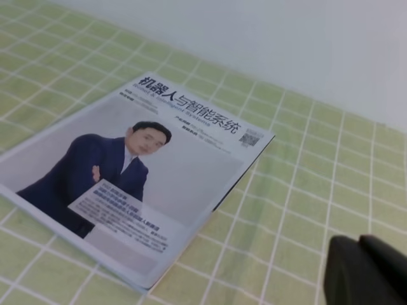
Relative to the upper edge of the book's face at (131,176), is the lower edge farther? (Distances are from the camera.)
No.
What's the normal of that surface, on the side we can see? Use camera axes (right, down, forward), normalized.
[0.22, -0.71, -0.67]
